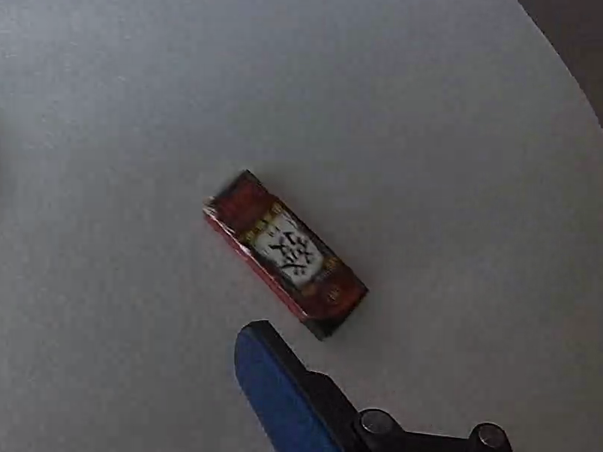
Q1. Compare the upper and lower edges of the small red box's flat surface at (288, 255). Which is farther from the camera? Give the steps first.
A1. Normal (right, down, forward): (0.20, -0.34, -0.92)
Result: Upper

